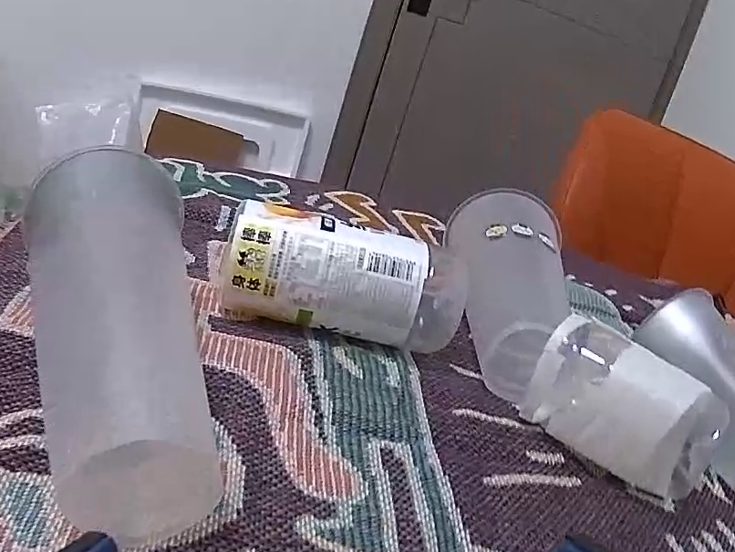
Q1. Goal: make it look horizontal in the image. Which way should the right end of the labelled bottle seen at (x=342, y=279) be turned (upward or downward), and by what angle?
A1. turn it up by 14°

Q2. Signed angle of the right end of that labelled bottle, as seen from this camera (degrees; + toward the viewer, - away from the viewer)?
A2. -7

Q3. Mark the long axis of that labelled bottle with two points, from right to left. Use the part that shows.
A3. (x=464, y=310) and (x=220, y=251)

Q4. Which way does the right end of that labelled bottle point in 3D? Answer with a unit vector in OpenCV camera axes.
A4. [0.96, 0.24, 0.16]

